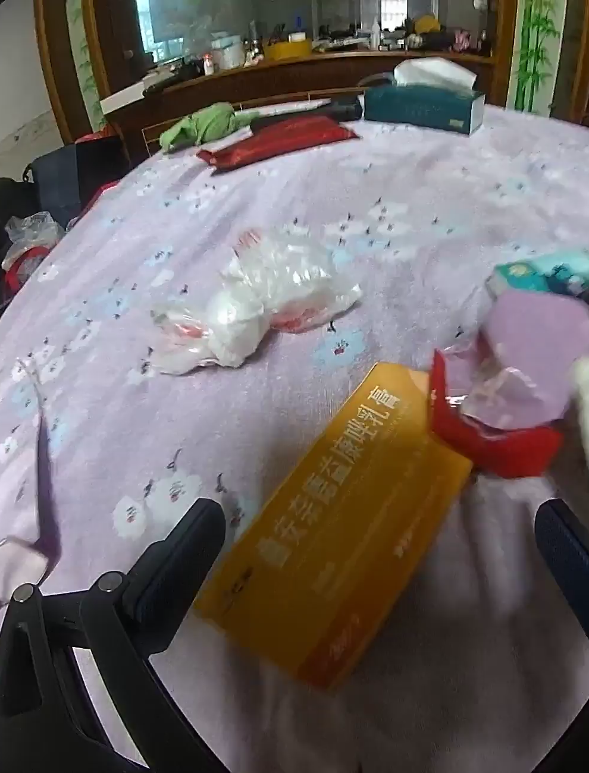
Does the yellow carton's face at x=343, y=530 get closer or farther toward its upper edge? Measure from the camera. farther
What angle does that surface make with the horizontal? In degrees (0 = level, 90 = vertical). 3°
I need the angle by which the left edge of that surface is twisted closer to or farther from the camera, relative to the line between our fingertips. 0°
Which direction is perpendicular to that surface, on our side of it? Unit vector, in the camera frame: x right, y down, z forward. x=-0.18, y=-0.54, z=-0.82
